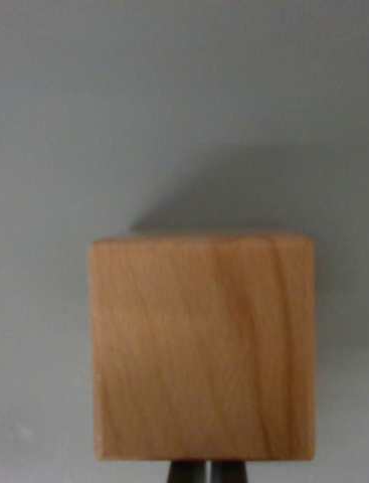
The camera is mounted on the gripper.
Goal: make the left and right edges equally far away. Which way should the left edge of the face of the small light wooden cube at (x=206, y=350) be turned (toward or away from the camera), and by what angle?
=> turn it toward the camera by 2 degrees
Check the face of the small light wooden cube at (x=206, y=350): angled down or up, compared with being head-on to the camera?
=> down
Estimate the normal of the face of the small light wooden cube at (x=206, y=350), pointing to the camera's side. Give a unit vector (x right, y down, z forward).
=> x=-0.07, y=0.08, z=-0.99
